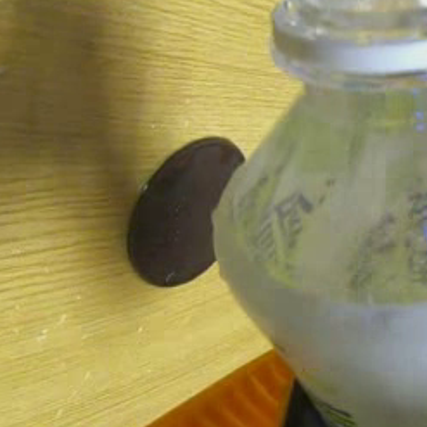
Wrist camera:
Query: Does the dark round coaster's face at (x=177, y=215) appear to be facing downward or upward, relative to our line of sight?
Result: downward
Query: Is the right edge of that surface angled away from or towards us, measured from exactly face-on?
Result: away from us
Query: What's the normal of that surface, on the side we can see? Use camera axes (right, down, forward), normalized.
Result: x=0.73, y=0.43, z=-0.54
